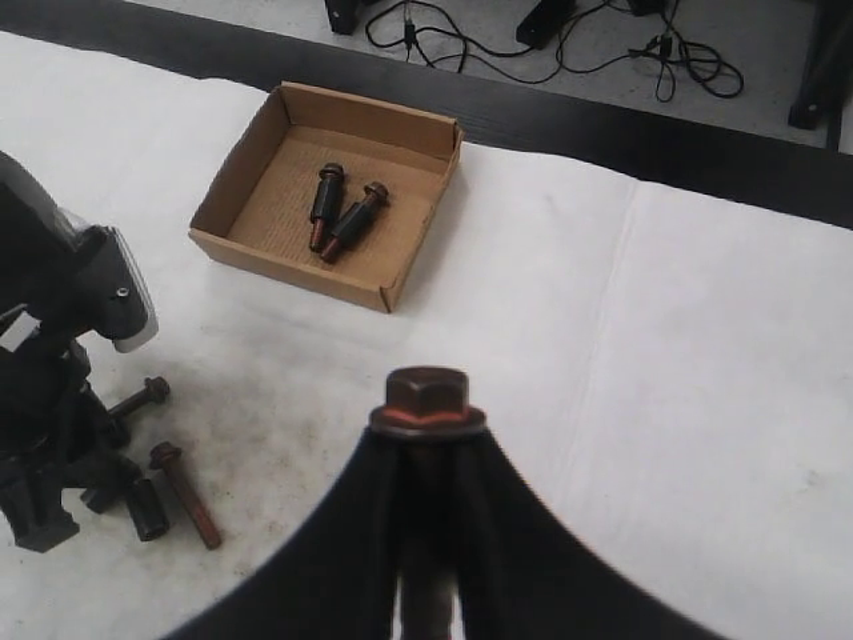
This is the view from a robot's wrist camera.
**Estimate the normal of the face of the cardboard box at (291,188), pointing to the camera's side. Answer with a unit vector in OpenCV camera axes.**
x=-0.08, y=-0.42, z=-0.91

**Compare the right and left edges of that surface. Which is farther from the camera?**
The left edge.

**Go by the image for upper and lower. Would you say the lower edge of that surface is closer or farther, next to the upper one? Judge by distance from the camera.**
Closer.

